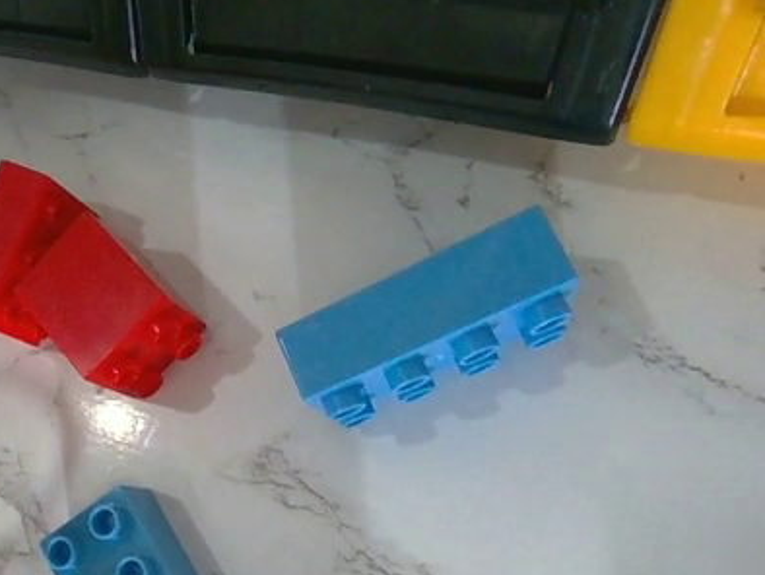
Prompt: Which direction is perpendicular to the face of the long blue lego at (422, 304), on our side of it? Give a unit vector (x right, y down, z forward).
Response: x=-0.16, y=-0.31, z=-0.94

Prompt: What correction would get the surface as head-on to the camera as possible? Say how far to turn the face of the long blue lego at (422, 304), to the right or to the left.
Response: turn it 7 degrees to the right

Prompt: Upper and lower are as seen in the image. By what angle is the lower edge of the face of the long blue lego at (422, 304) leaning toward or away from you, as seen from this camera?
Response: 17 degrees toward me

